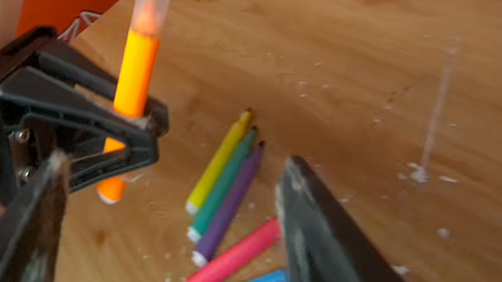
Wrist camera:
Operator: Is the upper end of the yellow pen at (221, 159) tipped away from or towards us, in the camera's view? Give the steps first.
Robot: Ends: upper (250, 109); lower (188, 213)
Axis, lower to upper (right, down, forward): x=0.50, y=-0.75, z=0.44
Result: away
